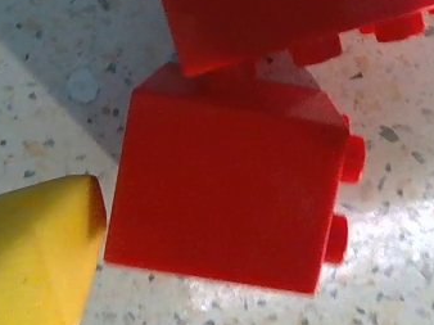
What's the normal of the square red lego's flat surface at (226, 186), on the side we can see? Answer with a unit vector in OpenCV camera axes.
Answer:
x=-0.08, y=0.32, z=-0.94
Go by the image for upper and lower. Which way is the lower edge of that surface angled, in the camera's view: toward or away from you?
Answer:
away from me
